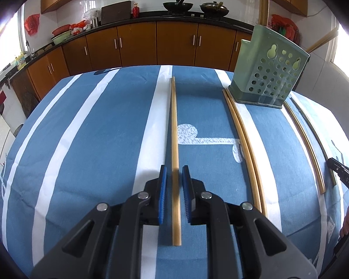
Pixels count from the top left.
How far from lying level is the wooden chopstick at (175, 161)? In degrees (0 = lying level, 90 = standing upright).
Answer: 1°
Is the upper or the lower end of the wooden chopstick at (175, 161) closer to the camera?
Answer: Lower
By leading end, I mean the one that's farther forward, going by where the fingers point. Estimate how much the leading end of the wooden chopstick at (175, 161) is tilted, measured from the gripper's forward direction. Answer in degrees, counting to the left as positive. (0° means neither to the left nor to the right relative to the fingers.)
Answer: 1
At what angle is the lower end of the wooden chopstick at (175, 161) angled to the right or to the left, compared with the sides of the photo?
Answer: Right by 1°
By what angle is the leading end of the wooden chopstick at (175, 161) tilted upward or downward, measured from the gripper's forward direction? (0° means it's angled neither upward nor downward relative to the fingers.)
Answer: Up by 37°
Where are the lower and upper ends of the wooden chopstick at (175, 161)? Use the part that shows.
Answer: (176, 245) and (173, 76)
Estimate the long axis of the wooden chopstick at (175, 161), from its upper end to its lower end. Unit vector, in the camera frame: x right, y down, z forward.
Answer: [0.02, 0.80, -0.60]
